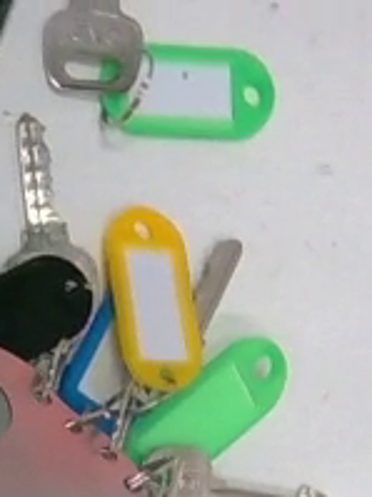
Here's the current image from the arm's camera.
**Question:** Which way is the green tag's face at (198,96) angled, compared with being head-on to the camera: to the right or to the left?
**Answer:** right

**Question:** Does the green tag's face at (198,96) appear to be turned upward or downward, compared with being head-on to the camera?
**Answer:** up

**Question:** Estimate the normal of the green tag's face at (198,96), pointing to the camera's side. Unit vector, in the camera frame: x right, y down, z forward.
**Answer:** [0.56, -0.25, -0.79]

